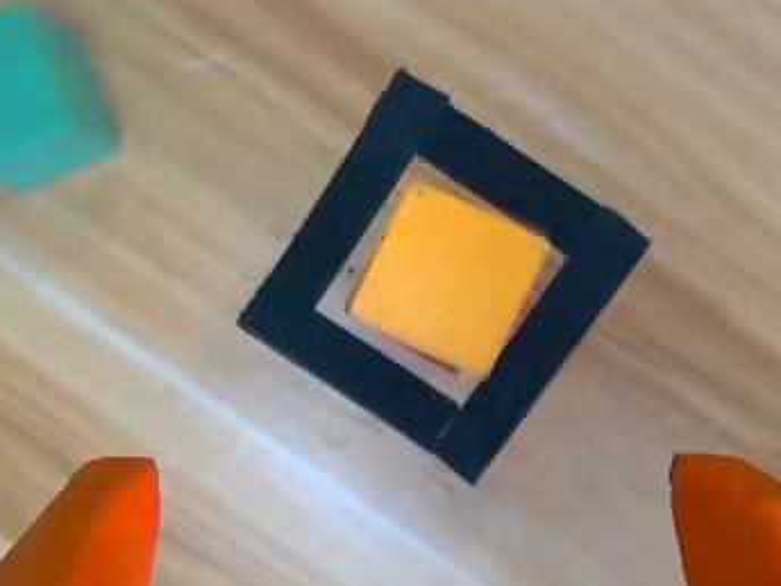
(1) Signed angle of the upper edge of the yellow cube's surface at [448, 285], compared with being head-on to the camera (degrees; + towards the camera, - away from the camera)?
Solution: -1
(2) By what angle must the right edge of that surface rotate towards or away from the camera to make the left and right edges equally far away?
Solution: Turn it away from the camera by 1°
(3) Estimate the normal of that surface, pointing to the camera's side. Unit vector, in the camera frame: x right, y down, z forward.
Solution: [-0.09, -0.01, -1.00]
